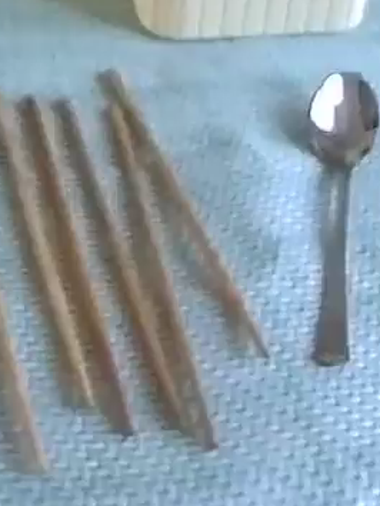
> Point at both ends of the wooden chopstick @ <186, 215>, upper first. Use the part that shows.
<109, 69> and <264, 358>
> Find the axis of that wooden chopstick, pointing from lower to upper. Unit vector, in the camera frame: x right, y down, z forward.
[-0.36, -0.71, 0.61]
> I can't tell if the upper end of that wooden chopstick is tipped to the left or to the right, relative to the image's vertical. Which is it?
To the left
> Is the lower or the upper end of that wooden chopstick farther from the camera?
The upper end
